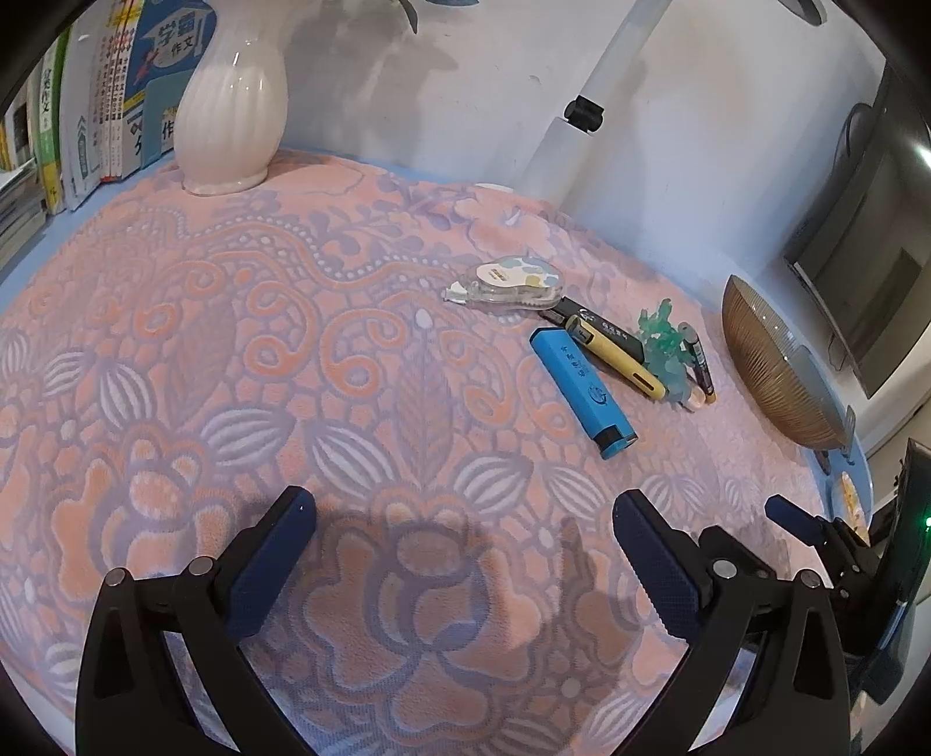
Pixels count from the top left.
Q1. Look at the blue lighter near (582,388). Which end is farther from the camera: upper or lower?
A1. Upper

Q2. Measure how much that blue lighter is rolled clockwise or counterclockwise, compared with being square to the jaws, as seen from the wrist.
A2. CCW by 29°

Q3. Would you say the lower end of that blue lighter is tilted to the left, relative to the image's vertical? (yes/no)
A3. No

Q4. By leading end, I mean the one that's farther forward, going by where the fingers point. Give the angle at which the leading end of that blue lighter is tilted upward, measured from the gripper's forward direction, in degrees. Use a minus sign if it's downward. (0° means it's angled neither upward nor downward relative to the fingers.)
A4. 45

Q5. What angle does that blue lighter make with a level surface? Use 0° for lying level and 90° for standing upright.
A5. 0°

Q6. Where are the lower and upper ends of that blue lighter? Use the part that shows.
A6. (619,452) and (543,325)

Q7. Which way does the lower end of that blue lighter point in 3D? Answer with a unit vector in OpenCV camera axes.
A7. [0.37, 0.80, -0.48]

